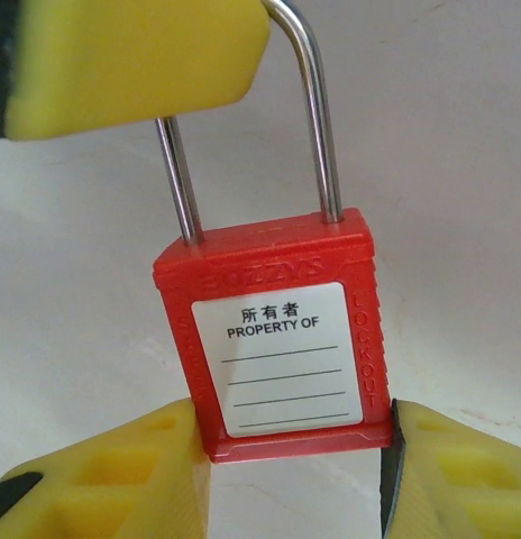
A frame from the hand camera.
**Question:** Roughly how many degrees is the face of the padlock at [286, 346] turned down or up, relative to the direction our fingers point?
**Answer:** 7 degrees up

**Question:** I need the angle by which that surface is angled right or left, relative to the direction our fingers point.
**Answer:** 1 degree left

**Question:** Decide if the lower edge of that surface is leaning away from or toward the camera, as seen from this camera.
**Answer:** away from the camera

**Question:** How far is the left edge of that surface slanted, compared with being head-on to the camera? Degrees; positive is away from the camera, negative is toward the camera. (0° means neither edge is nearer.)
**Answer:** 2

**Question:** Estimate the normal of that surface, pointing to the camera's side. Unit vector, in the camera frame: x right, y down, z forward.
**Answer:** [-0.09, 0.33, -0.94]

